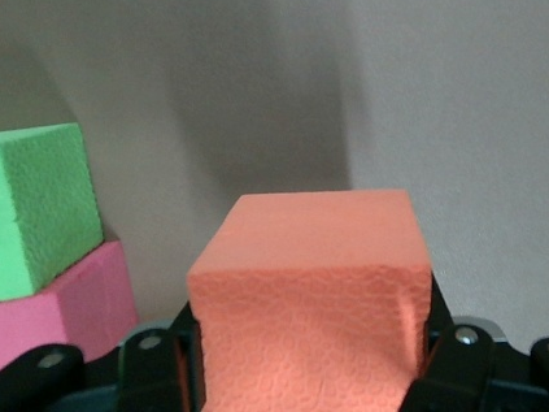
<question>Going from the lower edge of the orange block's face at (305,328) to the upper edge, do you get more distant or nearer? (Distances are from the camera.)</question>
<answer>Nearer</answer>
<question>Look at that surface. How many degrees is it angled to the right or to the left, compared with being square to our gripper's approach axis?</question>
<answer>0 degrees</answer>
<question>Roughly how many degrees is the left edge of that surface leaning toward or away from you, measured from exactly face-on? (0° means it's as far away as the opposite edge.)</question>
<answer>Away from me by 5 degrees</answer>
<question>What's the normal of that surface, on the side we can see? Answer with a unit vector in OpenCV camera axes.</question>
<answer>x=-0.14, y=0.27, z=-0.95</answer>
